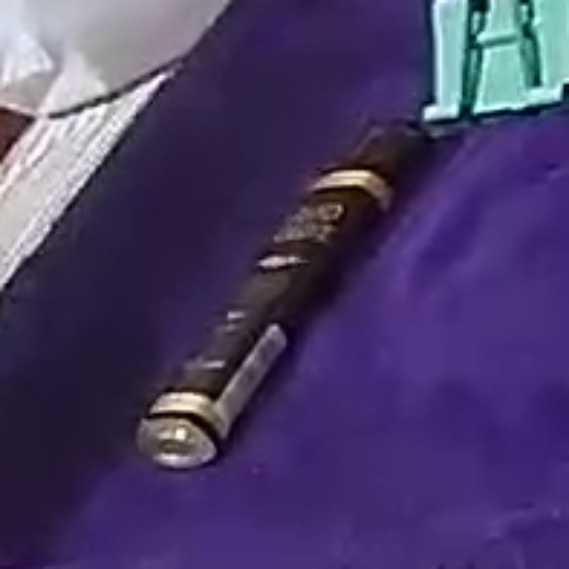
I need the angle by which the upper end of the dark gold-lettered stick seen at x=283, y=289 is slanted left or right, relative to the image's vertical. 36° right
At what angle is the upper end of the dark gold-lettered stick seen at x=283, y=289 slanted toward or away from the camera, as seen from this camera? 25° away from the camera
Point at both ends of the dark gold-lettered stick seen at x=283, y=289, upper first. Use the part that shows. x=416, y=119 and x=160, y=468
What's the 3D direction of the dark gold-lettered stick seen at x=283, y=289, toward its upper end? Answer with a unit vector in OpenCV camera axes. [0.56, -0.72, 0.41]
